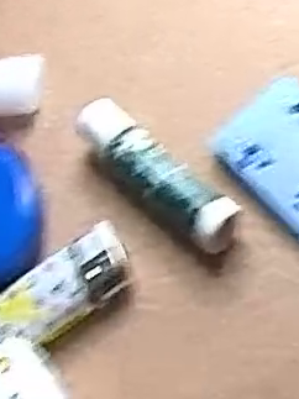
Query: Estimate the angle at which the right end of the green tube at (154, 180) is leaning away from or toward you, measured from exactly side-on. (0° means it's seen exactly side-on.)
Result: Toward by 33 deg
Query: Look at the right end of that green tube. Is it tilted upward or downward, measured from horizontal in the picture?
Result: Down
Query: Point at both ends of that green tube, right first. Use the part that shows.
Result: (234, 242) and (79, 114)
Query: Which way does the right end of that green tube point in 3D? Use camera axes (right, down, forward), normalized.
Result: [0.68, 0.50, -0.53]
